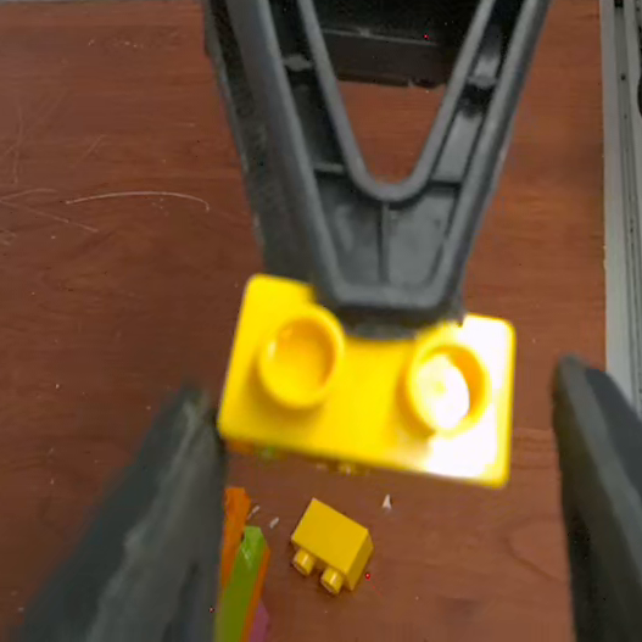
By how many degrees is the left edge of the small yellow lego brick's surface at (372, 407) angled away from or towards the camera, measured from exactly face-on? 1 deg away from the camera.
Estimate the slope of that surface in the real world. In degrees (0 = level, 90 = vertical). 34 deg.
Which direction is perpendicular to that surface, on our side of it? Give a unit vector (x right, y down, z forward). [-0.07, -0.06, -1.00]
